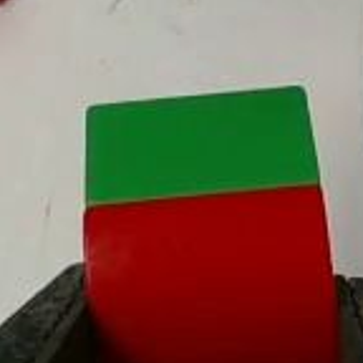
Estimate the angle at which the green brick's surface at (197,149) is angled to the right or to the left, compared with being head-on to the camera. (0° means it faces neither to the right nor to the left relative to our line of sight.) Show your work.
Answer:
Normal (right, down, forward): x=-0.09, y=-0.63, z=-0.77
Result: 6 degrees to the left
